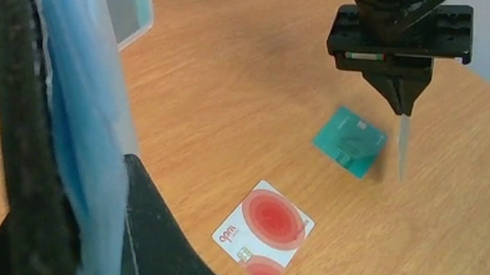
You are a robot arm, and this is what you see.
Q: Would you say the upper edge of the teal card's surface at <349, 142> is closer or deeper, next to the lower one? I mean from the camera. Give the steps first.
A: Normal (right, down, forward): [0.39, -0.61, -0.69]
Result: Deeper.
